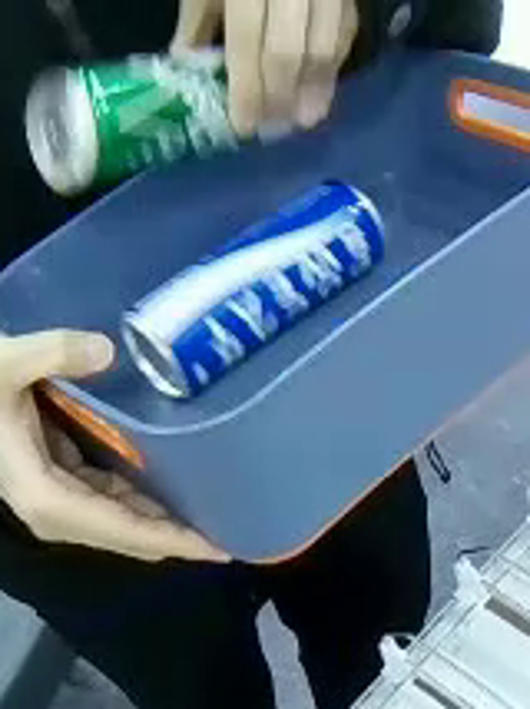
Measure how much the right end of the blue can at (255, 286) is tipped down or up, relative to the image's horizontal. 34° up
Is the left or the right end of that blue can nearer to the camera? the left end
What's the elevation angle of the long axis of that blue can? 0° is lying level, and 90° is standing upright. 3°
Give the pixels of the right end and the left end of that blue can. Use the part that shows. (375, 209) and (139, 367)
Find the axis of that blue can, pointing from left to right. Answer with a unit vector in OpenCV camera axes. (0.77, -0.55, 0.33)
